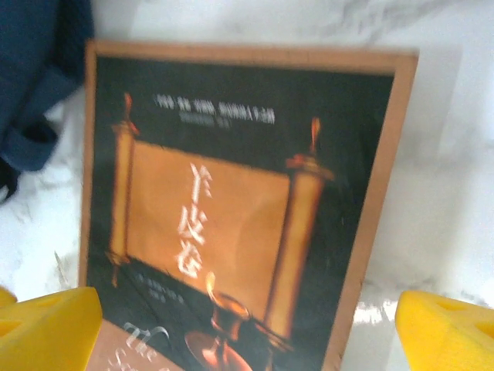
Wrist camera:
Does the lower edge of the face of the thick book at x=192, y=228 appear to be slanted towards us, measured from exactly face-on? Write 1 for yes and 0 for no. 0
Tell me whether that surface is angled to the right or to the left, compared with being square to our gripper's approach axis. Left
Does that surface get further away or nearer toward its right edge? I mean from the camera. Nearer
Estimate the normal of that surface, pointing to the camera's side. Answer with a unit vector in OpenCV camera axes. x=-0.45, y=0.10, z=-0.89
